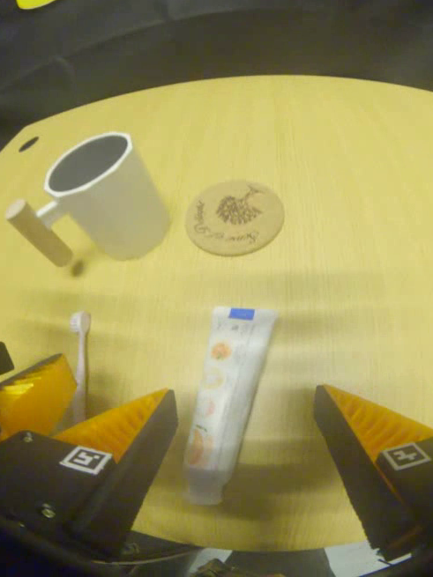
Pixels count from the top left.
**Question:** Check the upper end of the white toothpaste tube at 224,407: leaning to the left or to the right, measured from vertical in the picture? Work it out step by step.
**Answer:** Ends: upper 250,305; lower 197,504
Result: right

